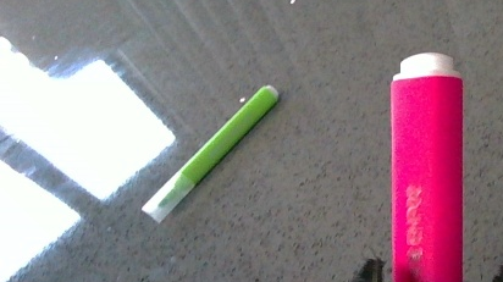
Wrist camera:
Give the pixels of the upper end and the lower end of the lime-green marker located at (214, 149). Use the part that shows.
(273, 88) and (150, 215)
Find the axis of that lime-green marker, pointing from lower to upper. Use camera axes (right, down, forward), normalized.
[0.65, -0.71, 0.25]
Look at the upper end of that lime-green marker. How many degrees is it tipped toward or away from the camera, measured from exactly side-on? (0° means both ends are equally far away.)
away by 11 degrees
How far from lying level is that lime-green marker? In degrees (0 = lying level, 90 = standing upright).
1 degree
